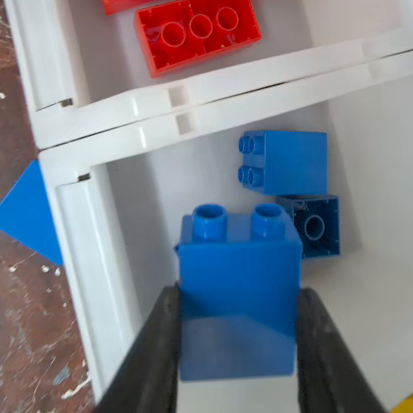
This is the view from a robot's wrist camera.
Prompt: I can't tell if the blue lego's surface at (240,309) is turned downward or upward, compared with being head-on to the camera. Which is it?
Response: down

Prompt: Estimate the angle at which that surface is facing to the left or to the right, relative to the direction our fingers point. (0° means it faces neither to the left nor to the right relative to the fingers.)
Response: right by 2 degrees

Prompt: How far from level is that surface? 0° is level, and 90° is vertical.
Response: 24 degrees

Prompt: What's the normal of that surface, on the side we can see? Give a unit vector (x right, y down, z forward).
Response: [-0.03, 0.44, -0.90]

